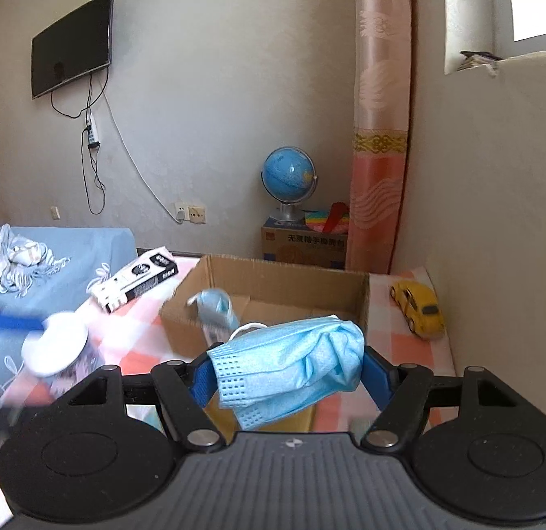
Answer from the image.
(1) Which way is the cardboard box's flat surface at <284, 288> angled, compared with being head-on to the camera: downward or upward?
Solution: downward
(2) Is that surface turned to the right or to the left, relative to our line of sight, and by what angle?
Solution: to the left by 16°
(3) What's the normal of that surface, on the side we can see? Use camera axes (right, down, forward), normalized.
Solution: [-0.28, 0.39, -0.88]
